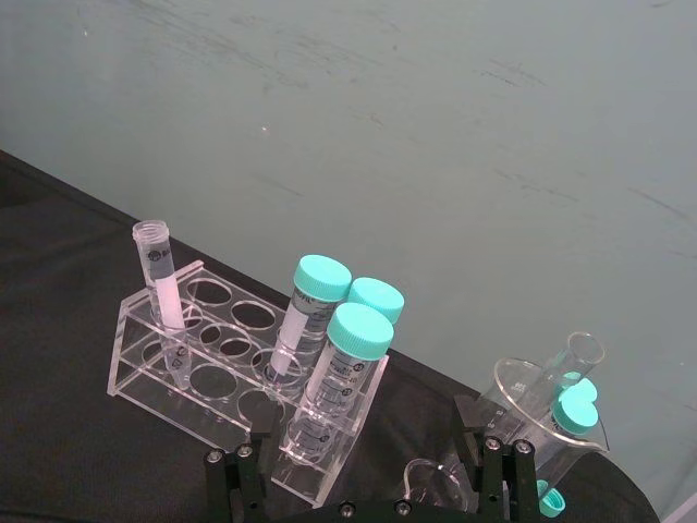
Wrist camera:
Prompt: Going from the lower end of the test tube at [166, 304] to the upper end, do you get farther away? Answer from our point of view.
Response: no

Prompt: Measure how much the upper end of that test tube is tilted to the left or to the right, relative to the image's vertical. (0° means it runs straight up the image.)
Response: 11° to the left

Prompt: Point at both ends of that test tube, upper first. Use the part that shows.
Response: [150, 220] and [182, 389]

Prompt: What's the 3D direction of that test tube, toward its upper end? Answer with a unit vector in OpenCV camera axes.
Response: x=0.04, y=-0.88, z=-0.47

